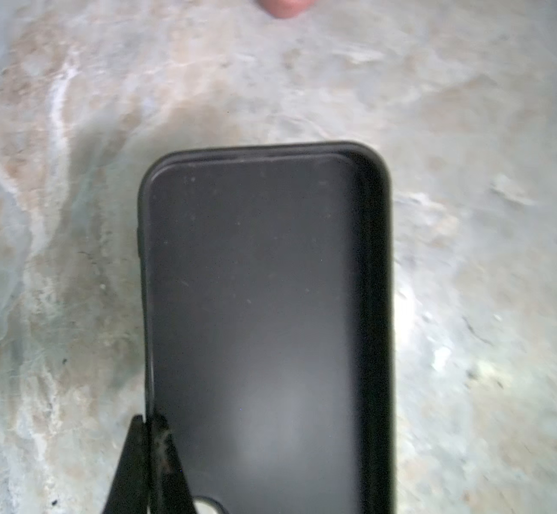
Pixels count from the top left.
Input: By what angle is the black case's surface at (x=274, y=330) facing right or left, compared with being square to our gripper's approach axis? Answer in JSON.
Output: {"direction": "left", "degrees": 1}
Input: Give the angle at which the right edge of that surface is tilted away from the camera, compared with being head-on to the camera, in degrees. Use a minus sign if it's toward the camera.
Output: 24
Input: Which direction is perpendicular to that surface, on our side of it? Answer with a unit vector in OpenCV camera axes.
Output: (0.41, 0.06, -0.91)
